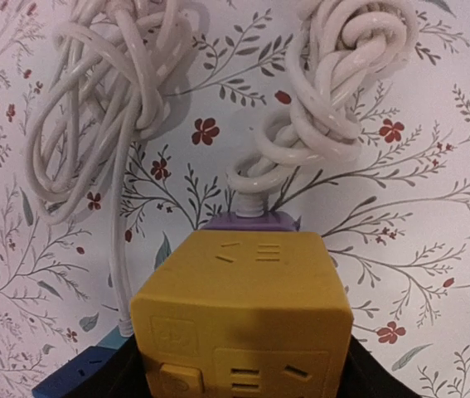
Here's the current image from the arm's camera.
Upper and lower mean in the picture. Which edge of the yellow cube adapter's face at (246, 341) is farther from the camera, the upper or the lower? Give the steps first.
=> Normal (right, down, forward): x=-0.14, y=0.18, z=-0.97
Result: Lower
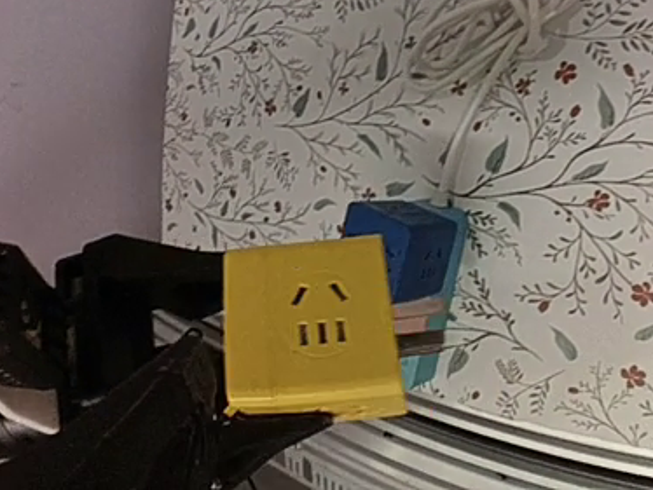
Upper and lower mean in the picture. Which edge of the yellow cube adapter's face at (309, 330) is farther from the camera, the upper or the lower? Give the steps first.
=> Normal (right, down, forward): x=-0.13, y=-0.39, z=-0.91
Result: Upper
